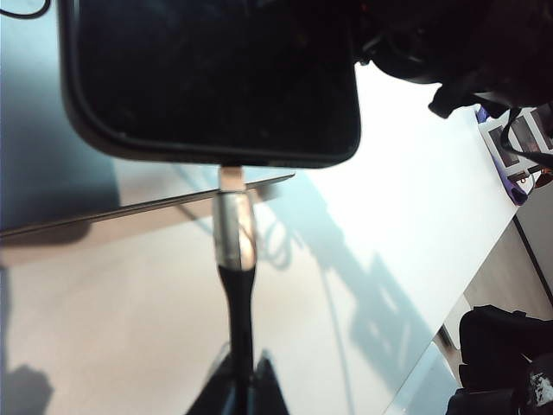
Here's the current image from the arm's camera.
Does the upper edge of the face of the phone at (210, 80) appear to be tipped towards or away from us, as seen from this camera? Away
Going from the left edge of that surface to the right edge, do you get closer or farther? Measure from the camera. Farther
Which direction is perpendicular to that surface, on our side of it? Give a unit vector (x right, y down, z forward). (0.52, -0.11, -0.84)
